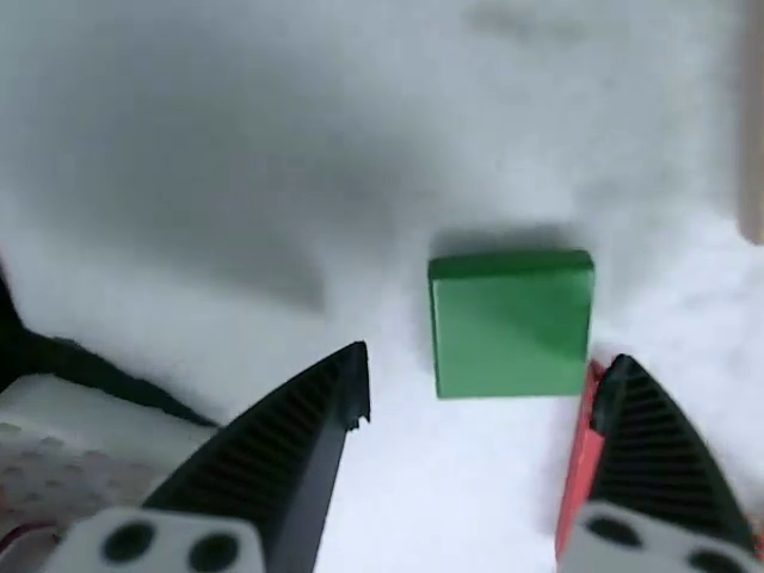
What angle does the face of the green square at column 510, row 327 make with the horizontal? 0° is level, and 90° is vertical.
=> 0 degrees
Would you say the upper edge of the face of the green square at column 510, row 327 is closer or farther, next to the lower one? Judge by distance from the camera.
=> closer
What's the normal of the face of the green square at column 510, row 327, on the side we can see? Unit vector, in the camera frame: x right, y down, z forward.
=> [0.01, 0.46, -0.89]
